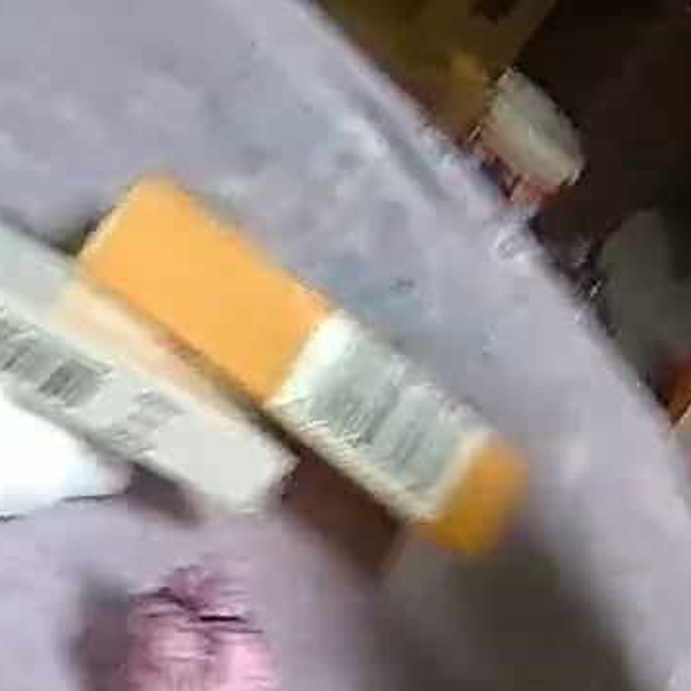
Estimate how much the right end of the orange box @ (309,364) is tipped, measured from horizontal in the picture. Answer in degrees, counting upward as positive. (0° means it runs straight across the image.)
-38
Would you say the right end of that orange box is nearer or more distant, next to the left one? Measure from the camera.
more distant
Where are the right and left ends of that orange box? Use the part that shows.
(504,525) and (102,215)
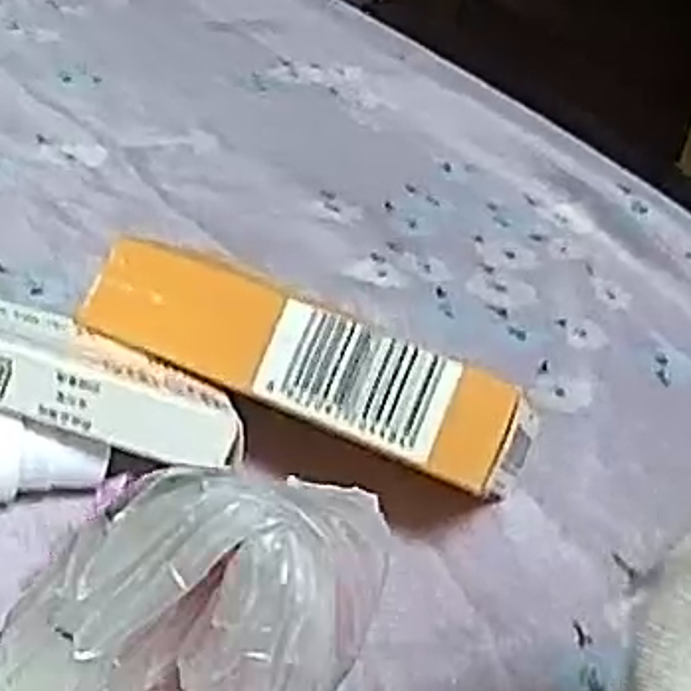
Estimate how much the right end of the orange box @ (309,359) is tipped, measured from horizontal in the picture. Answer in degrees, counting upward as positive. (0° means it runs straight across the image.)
-24
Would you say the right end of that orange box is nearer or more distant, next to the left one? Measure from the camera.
nearer
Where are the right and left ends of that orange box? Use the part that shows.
(519,459) and (95,266)
